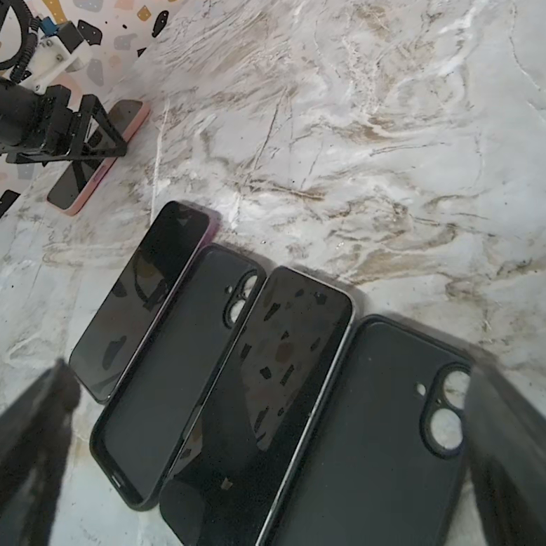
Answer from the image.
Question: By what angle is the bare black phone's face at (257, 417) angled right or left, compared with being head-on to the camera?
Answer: 33° left

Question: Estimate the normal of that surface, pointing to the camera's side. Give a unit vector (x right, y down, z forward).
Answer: (-0.52, -0.39, -0.76)

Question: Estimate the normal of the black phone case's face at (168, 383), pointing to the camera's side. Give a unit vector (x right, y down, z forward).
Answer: (-0.49, -0.44, -0.75)

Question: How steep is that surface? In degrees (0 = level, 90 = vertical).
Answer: 0°

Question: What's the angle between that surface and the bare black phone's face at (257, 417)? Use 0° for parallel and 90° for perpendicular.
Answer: 3°

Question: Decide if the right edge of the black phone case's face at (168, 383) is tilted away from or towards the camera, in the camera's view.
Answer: towards the camera

